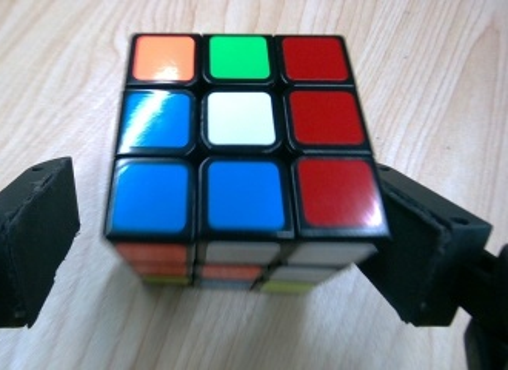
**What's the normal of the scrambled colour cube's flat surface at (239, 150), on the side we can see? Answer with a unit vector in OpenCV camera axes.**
[0.19, -0.38, -0.91]

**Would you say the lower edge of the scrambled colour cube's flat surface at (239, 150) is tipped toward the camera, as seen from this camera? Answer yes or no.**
yes

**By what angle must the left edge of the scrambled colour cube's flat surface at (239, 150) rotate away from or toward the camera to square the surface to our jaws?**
turn it toward the camera by 1 deg

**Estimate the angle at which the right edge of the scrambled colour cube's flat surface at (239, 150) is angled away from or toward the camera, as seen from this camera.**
away from the camera by 9 deg

